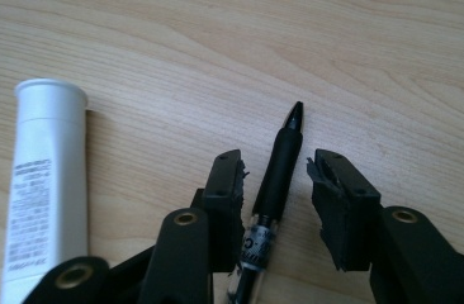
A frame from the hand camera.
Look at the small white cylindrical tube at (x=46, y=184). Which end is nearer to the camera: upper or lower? Lower
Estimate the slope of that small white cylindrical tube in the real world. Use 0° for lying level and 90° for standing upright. 2 deg
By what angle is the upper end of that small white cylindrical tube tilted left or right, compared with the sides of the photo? 3 deg right
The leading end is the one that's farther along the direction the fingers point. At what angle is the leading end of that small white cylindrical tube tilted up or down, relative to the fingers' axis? 53 deg up
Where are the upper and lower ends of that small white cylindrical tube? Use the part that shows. (x=52, y=79) and (x=39, y=298)
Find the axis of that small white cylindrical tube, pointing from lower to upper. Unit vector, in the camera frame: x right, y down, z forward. [-0.16, -0.93, 0.33]
